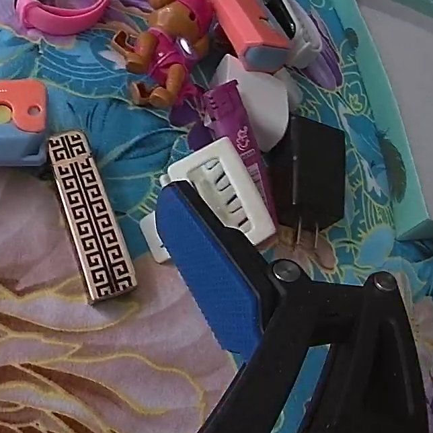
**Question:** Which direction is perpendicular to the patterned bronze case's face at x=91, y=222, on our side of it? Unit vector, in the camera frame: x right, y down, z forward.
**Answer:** x=0.36, y=-0.30, z=-0.88

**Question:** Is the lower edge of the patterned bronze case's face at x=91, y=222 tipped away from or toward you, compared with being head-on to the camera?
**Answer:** toward me

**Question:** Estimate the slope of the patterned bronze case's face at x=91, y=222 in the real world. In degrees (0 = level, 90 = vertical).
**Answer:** 6 degrees

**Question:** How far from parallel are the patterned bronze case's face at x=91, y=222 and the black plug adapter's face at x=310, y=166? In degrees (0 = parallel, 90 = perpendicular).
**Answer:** 5 degrees

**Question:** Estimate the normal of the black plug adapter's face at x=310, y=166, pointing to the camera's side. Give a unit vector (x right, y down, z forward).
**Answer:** x=0.43, y=-0.23, z=-0.87

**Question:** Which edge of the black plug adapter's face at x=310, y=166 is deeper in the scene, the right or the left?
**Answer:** the right edge

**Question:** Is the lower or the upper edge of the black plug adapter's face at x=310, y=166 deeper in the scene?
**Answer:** the upper edge

